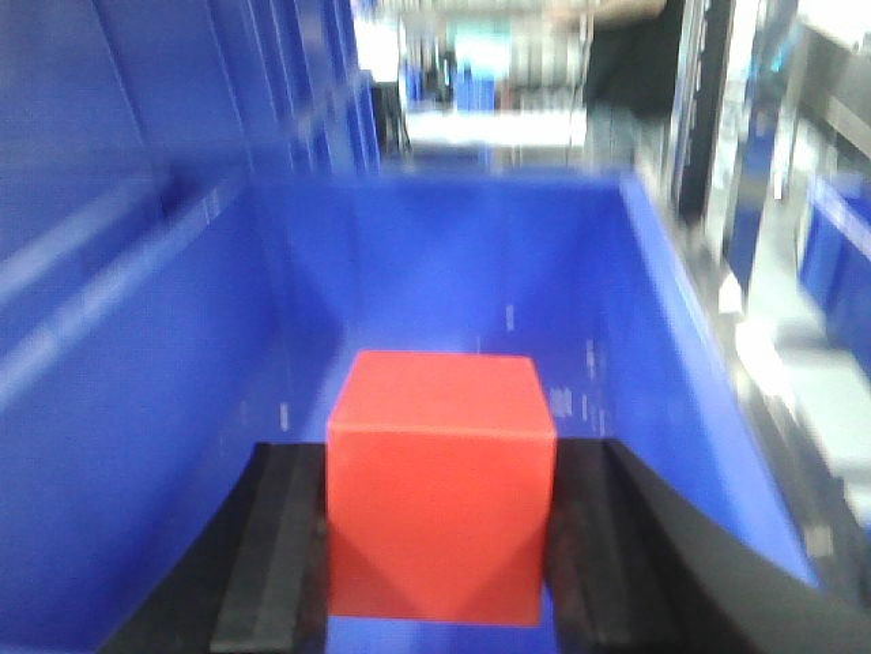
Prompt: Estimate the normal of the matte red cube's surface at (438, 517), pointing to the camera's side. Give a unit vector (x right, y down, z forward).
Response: (0.00, 0.36, -0.93)

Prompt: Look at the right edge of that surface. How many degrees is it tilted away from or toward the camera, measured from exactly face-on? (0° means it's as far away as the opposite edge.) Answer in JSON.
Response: {"direction": "none", "degrees": 0}

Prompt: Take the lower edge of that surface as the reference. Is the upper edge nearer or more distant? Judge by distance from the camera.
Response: Nearer.

